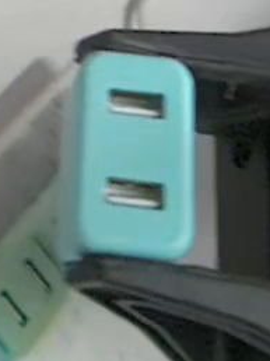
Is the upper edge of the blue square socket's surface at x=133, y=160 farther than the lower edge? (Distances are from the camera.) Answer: Yep.
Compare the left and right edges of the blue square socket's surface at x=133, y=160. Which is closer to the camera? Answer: Left.
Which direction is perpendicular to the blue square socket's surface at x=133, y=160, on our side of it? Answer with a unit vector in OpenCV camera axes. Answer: (0.16, -0.19, -0.97)
